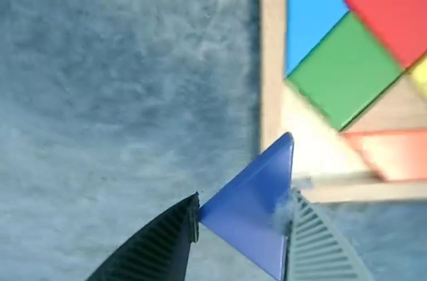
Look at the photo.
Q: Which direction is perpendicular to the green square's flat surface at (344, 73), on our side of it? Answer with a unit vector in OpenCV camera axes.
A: x=-0.01, y=0.25, z=-0.97
